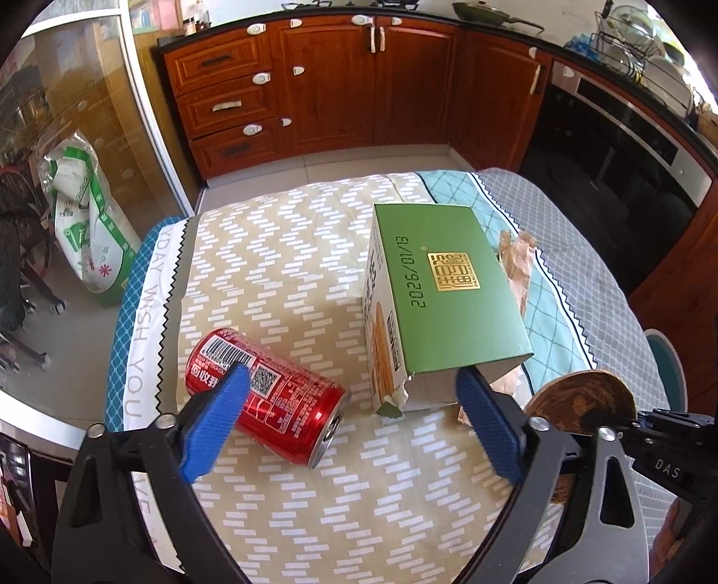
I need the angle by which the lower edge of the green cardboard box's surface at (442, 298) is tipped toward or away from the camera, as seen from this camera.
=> toward the camera by 32°
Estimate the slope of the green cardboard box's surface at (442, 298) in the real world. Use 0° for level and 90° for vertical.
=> 2°
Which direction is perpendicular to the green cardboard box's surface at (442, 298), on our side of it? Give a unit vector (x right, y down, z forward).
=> [0.02, -0.53, -0.85]
